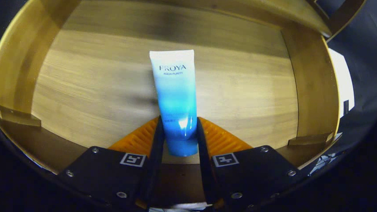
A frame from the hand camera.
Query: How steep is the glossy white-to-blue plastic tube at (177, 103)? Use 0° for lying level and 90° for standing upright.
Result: 17°
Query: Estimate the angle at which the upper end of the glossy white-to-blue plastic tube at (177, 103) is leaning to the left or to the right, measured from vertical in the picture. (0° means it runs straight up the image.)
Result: left by 6°
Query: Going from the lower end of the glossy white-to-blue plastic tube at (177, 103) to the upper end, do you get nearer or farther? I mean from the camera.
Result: nearer
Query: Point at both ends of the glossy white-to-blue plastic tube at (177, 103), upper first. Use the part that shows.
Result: (172, 49) and (184, 157)
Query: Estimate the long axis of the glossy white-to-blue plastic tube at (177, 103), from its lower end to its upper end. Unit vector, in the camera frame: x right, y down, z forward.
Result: x=-0.08, y=-0.96, z=-0.28
